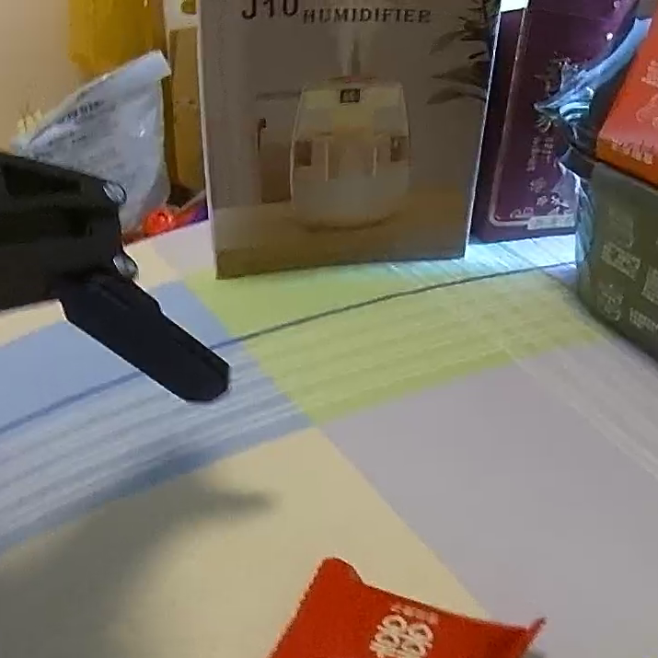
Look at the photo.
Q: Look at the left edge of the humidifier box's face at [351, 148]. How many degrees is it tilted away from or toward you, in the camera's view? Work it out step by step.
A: Normal (right, down, forward): [0.16, 0.53, -0.84]
Result: Toward me by 10°.
